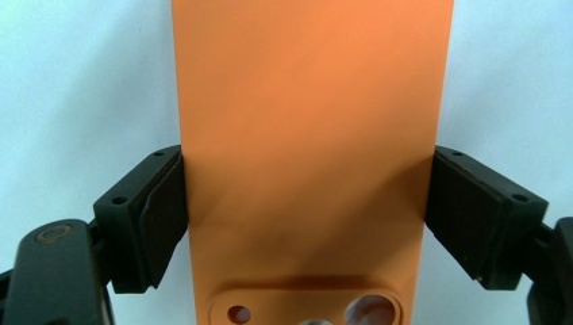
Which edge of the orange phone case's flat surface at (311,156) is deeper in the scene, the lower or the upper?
Lower.
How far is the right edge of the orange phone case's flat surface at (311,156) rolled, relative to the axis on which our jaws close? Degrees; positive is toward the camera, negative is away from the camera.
-1
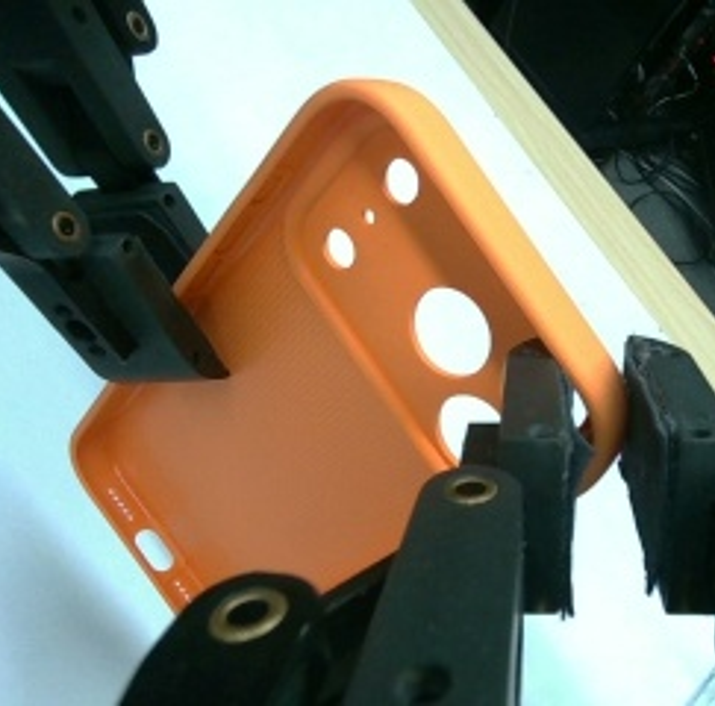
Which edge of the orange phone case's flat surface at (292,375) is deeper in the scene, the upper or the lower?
Lower.
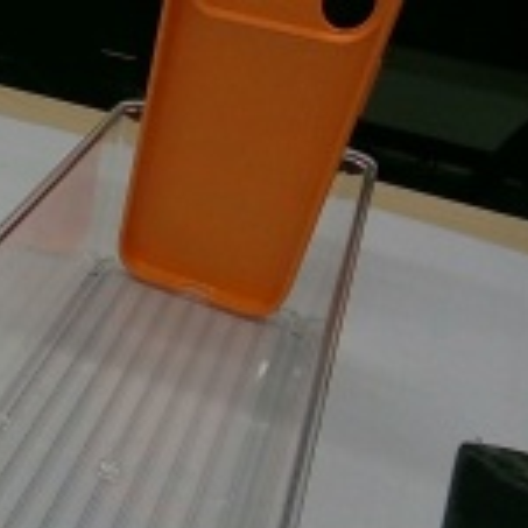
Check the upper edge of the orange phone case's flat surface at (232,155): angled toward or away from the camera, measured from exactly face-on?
Toward.
